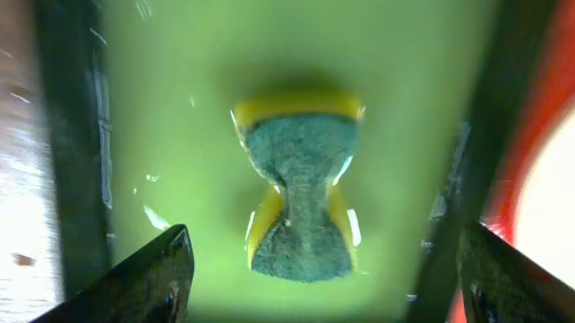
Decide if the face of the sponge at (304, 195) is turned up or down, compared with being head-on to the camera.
down
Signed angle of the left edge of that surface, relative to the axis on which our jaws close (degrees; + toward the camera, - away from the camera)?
2
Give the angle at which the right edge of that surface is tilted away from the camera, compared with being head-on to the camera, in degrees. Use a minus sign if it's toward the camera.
-1
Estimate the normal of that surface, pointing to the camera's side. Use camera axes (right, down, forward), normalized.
(-0.06, 0.52, -0.85)
